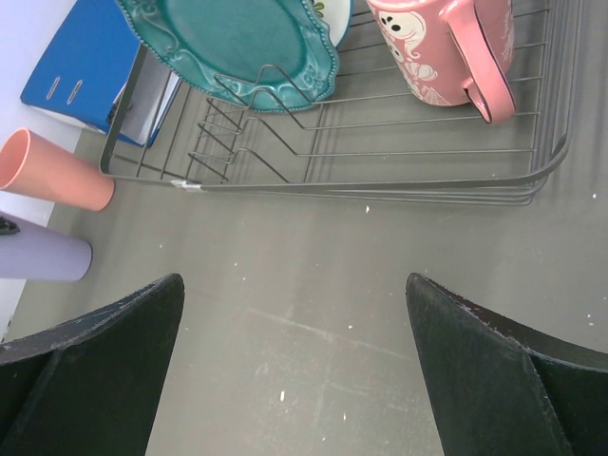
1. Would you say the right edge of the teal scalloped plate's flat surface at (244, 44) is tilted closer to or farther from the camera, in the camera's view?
closer
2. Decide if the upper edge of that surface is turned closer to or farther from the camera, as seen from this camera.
closer
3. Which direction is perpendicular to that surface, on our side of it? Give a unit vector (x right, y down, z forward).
[-0.28, 0.92, -0.27]
